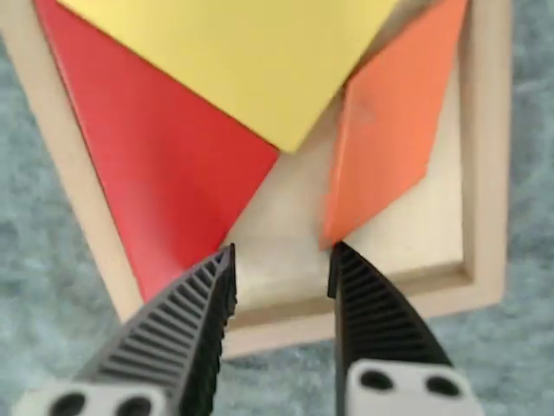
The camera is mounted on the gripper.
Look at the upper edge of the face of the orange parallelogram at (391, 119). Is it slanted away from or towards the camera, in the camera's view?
Towards the camera.
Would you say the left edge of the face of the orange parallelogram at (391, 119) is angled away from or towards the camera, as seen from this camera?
Towards the camera.
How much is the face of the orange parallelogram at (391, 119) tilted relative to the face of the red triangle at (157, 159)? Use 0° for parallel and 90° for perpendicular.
5°.
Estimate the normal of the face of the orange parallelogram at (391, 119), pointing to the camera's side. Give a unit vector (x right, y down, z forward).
(0.12, 0.45, -0.88)
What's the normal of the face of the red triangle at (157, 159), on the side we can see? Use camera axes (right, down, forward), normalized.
(0.06, 0.40, -0.91)
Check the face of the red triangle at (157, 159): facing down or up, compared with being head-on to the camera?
Down.
